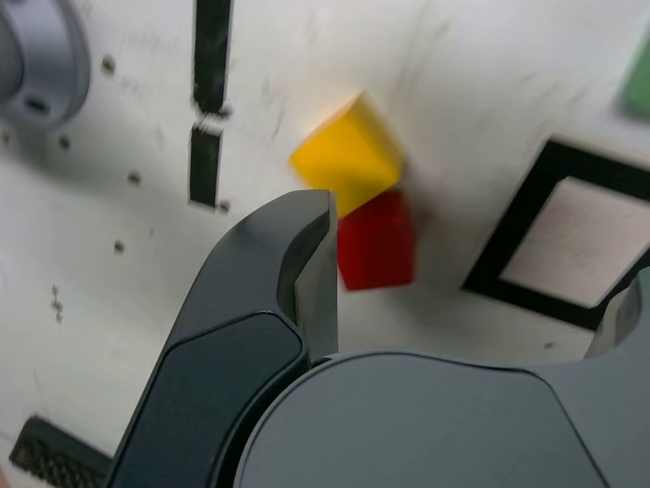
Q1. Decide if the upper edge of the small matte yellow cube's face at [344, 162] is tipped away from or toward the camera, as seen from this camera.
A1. Toward

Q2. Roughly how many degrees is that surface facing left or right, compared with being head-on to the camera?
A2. Left by 11 deg

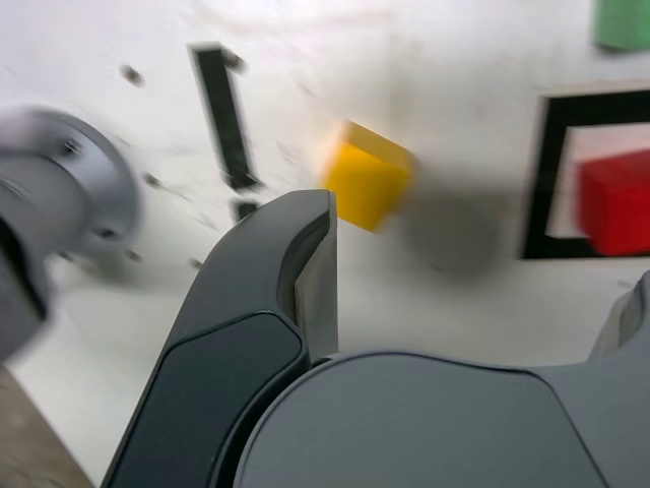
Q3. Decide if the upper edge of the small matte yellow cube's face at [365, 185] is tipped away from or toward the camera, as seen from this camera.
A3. Toward

